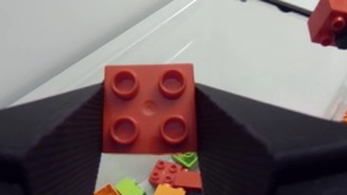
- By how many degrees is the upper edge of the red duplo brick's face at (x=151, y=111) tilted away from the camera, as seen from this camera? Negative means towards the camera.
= 4
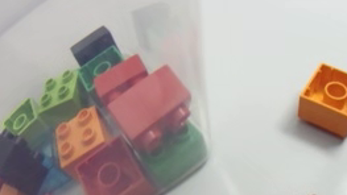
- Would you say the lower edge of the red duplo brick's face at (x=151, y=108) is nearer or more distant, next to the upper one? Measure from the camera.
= more distant
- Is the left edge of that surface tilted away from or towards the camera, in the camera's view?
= towards
